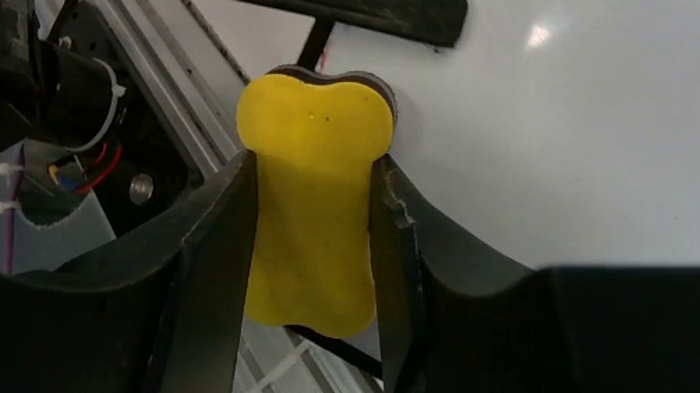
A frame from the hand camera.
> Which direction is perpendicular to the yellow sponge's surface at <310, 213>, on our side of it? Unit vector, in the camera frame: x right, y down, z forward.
x=-0.09, y=0.43, z=-0.90
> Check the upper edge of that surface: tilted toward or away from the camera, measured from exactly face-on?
toward
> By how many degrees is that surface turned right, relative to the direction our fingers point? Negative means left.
-7
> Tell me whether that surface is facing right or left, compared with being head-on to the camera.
left
